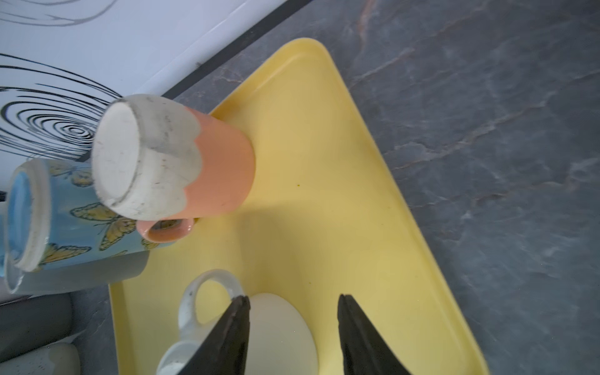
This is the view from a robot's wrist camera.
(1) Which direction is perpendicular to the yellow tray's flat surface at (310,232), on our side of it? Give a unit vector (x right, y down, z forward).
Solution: (-0.44, -0.06, -0.90)
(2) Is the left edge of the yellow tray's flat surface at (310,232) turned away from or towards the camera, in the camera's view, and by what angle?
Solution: 24 degrees away from the camera
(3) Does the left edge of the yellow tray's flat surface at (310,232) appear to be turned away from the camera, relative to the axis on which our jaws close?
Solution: yes
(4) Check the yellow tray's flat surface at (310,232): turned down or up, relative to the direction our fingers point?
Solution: up
